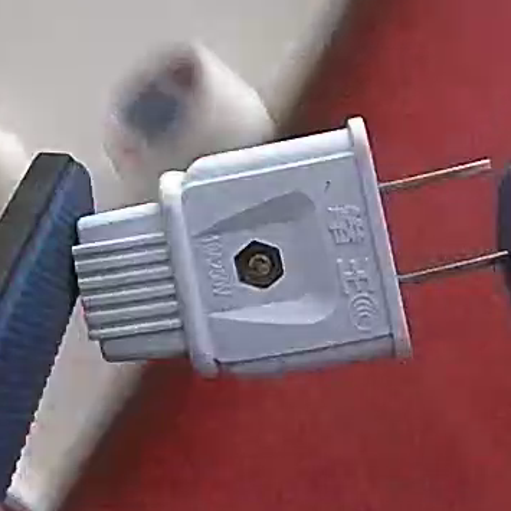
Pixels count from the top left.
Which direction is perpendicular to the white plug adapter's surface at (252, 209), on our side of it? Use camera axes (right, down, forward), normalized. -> [-0.13, 0.09, -0.99]
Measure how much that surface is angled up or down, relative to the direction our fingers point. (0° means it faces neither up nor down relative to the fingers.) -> up by 30°
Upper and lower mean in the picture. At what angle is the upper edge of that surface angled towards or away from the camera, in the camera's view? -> towards the camera by 2°
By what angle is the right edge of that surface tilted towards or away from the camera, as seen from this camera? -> towards the camera by 8°
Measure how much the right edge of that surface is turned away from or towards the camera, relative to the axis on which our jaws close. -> towards the camera by 5°
